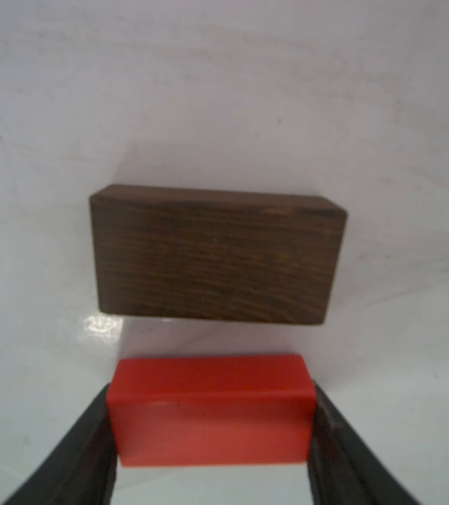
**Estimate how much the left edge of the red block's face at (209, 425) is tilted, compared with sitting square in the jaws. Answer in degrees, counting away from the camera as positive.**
1

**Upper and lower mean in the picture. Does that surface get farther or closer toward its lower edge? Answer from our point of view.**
farther

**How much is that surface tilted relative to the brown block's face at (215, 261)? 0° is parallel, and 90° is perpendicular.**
1°

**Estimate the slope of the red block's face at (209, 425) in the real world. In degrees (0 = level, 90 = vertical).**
1°

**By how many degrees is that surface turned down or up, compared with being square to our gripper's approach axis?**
7° up

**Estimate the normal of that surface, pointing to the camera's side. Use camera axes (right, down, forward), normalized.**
(0.05, 0.38, -0.92)

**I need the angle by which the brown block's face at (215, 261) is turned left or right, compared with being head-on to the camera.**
1° right

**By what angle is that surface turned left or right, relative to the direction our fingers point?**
1° left

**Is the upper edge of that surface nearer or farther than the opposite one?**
nearer

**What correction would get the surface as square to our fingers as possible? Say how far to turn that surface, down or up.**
turn it 7° down

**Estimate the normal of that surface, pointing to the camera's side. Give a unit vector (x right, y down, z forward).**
(0.04, 0.38, -0.92)

